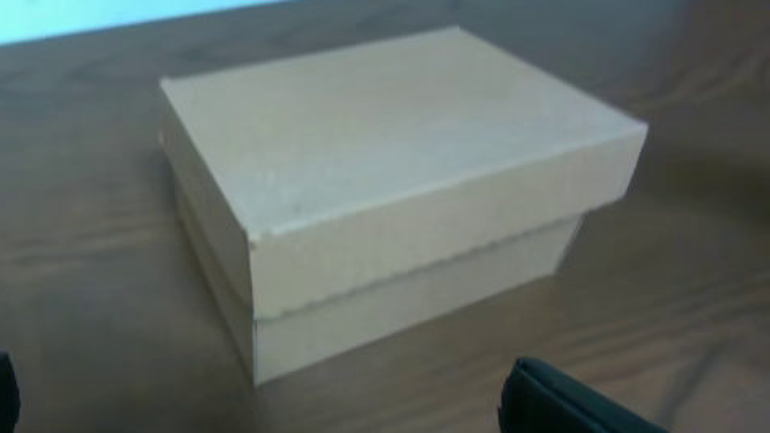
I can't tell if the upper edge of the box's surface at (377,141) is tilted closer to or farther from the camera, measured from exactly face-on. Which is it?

Farther

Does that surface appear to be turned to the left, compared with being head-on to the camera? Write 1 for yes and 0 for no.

0

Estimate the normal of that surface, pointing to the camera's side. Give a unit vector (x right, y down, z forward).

(0.13, -0.75, -0.65)

